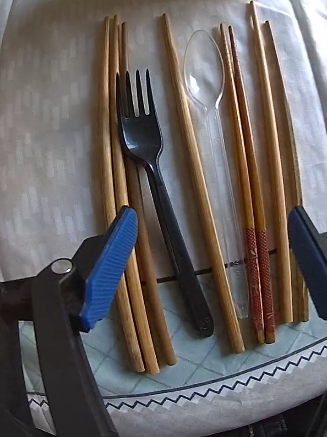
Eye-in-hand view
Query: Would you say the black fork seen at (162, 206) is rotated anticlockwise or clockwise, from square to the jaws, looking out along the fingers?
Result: anticlockwise
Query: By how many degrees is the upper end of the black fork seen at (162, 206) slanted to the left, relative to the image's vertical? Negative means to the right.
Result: 18
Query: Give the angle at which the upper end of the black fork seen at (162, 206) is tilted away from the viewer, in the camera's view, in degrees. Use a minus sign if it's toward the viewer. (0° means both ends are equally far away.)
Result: -2
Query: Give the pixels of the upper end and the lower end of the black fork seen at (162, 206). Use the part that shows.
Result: (123, 72) and (210, 335)
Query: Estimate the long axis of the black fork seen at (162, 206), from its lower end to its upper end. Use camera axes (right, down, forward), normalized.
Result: [-0.31, -0.95, -0.08]
